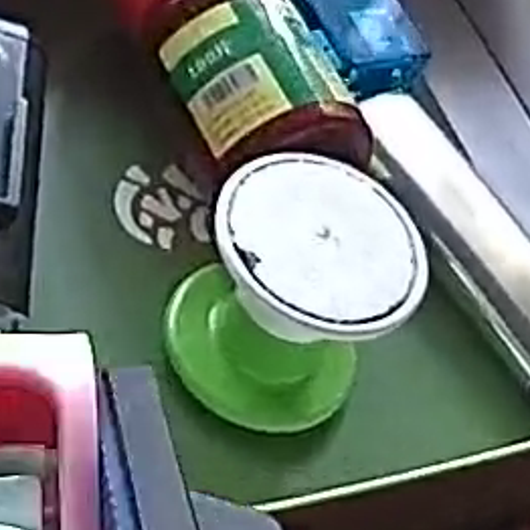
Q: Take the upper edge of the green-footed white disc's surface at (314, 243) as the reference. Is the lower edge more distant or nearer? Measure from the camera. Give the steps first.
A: Normal (right, down, forward): [0.34, -0.59, -0.73]
Result: nearer
